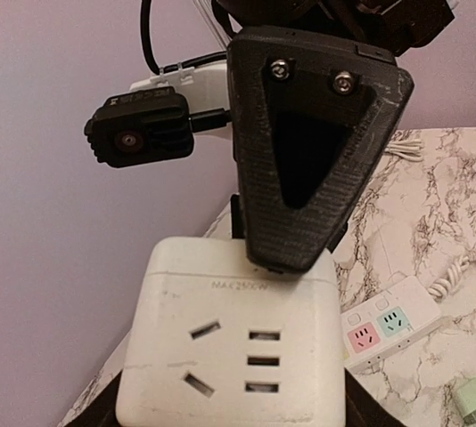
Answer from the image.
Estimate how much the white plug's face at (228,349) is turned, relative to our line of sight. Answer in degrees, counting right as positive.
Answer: -4
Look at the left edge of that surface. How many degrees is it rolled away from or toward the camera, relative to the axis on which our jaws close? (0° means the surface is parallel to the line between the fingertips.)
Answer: away from the camera by 3°
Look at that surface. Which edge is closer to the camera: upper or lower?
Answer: the lower edge
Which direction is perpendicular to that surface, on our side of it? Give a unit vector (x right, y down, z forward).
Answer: [-0.05, -0.62, -0.78]
